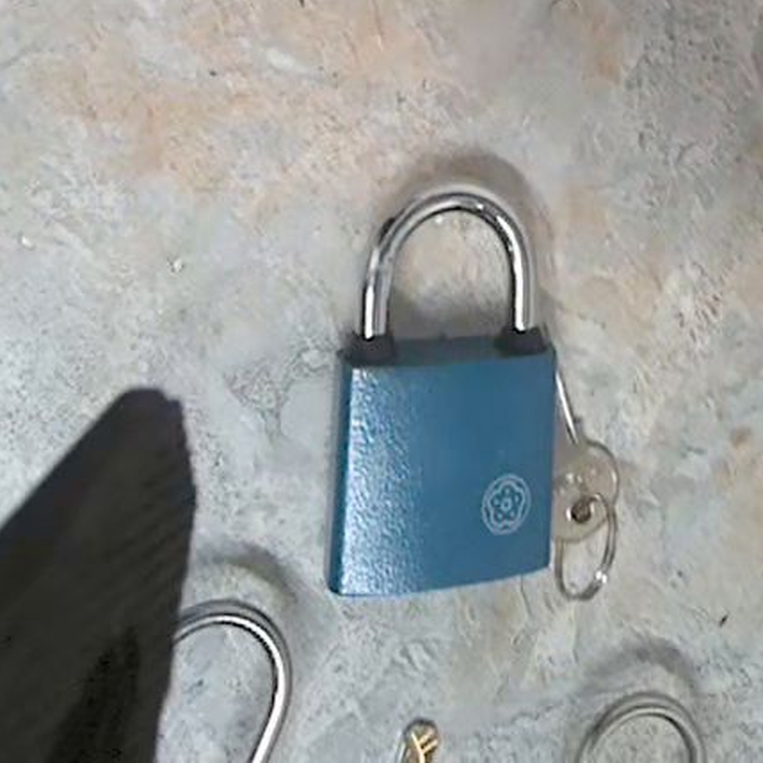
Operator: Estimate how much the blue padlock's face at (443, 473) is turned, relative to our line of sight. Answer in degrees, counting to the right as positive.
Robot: 16
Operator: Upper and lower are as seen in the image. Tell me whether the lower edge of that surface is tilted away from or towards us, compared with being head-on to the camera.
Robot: away
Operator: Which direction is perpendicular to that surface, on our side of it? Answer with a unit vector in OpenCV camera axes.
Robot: [0.22, 0.26, -0.94]
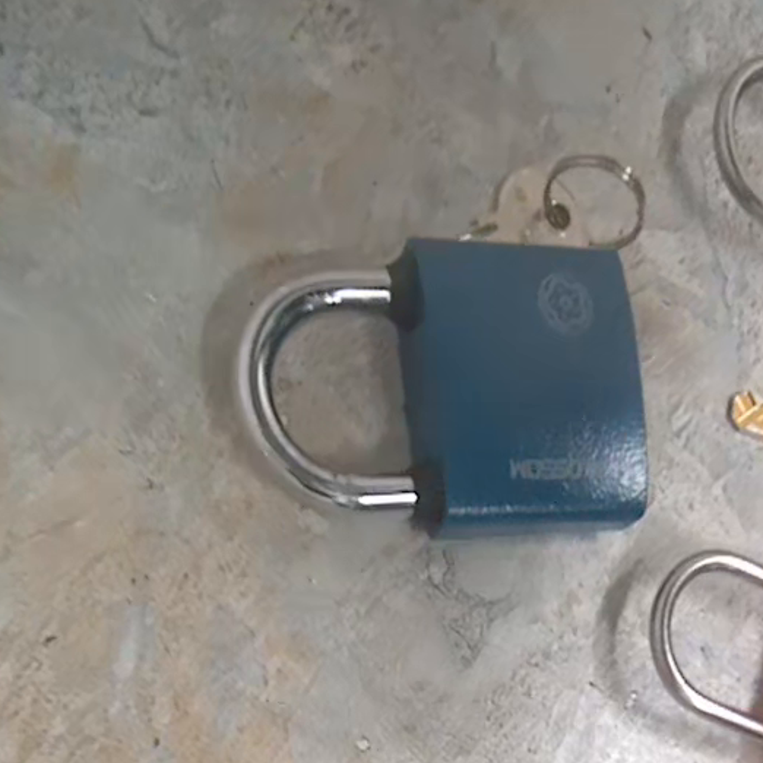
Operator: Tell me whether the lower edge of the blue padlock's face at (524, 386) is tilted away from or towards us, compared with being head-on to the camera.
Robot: towards
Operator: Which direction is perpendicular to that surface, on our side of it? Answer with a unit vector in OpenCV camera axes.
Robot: [0.23, -0.38, -0.90]
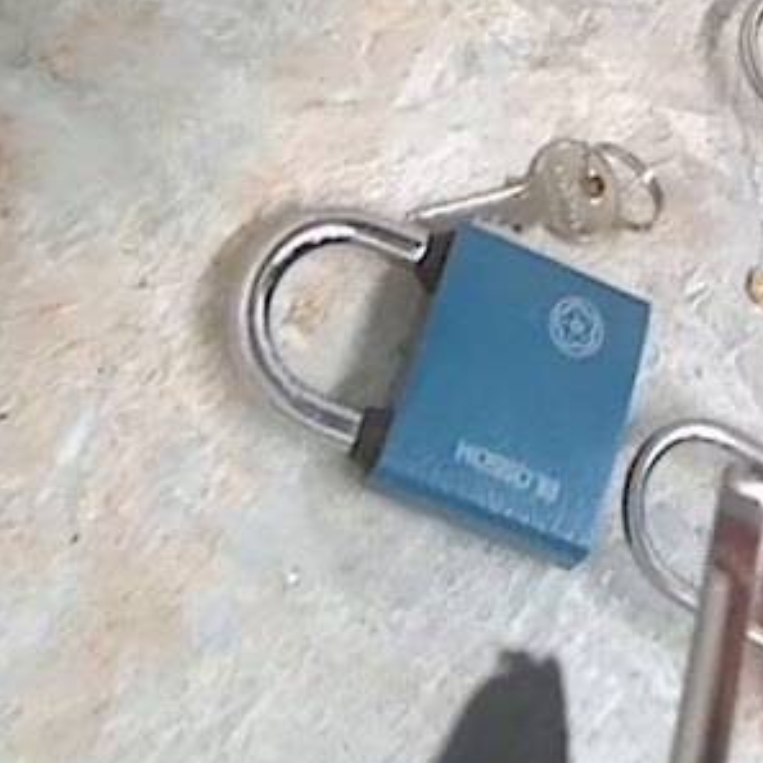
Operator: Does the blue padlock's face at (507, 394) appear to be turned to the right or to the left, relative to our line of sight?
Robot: right
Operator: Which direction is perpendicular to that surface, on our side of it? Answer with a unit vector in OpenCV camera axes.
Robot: [0.23, -0.25, -0.94]
